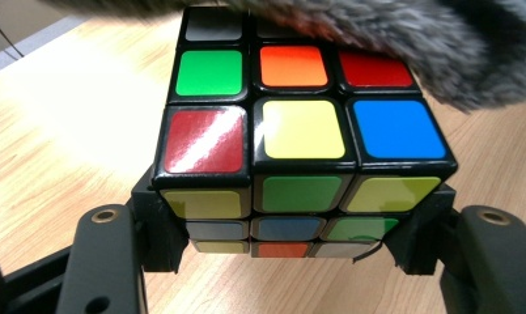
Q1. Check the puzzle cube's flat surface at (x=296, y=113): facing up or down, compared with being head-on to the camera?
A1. Up.

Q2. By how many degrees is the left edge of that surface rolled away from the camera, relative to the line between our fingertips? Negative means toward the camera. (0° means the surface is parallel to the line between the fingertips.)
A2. 2

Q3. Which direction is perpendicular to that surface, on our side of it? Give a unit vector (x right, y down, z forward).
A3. [0.01, -0.46, -0.89]

